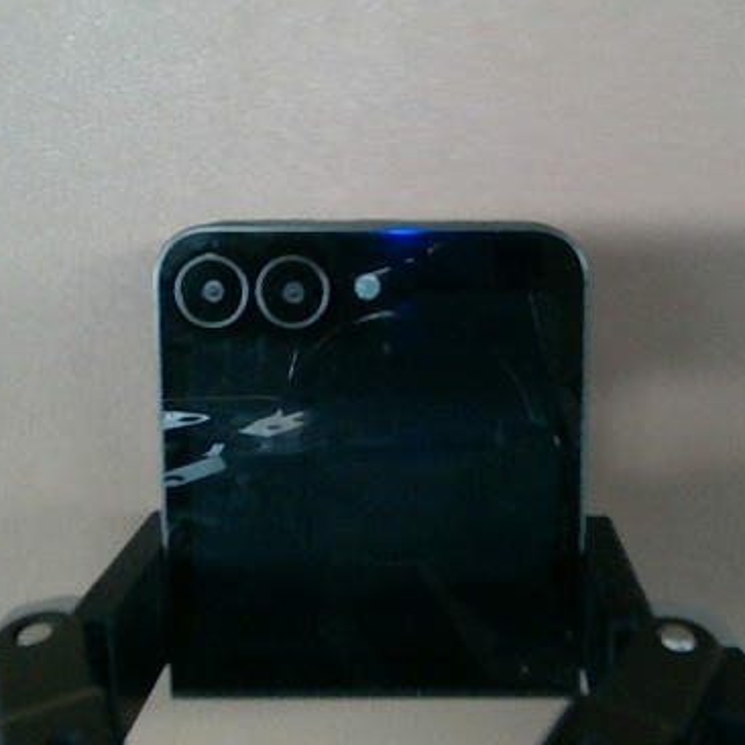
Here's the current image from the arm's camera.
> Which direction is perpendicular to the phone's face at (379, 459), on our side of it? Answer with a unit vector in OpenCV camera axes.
[-0.05, 0.20, -0.98]
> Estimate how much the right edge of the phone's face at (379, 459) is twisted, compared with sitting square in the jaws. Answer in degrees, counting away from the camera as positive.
1
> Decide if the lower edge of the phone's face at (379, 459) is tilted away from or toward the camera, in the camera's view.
away from the camera
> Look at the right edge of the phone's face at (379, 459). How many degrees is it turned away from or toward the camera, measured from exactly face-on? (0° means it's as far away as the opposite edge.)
toward the camera by 3°
